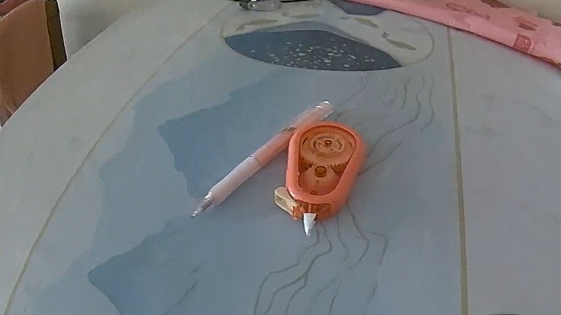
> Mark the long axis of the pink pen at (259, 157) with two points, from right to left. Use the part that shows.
(328, 101) and (195, 218)
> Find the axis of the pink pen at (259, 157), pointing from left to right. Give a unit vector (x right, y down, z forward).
x=0.62, y=-0.56, z=0.55
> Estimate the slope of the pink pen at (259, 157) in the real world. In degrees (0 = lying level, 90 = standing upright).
3°.
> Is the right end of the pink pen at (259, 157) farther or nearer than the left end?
Farther.
